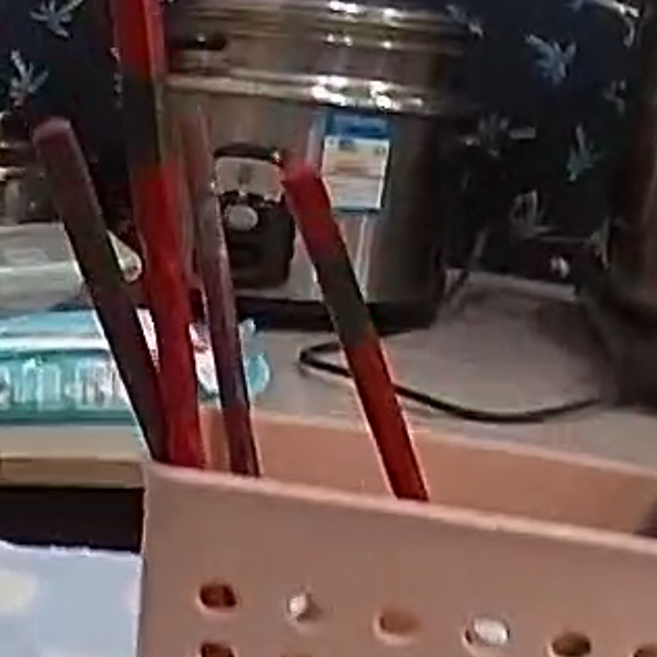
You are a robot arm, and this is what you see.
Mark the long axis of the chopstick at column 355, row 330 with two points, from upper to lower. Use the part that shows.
column 293, row 159 and column 414, row 503

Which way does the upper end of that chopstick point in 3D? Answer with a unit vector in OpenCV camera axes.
(-0.30, -0.88, -0.38)

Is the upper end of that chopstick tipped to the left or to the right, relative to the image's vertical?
left

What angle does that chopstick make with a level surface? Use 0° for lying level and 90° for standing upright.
64 deg

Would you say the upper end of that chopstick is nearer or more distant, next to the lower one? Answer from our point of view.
nearer

